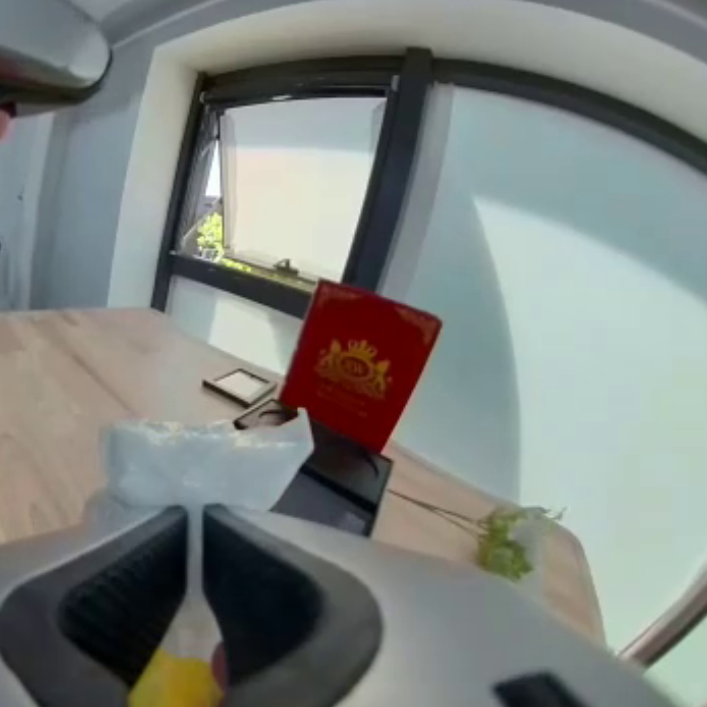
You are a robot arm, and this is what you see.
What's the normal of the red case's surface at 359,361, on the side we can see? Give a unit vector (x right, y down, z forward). (-0.18, 0.18, -0.97)
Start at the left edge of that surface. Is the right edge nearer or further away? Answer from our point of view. Nearer.
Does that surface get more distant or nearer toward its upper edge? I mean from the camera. Nearer.
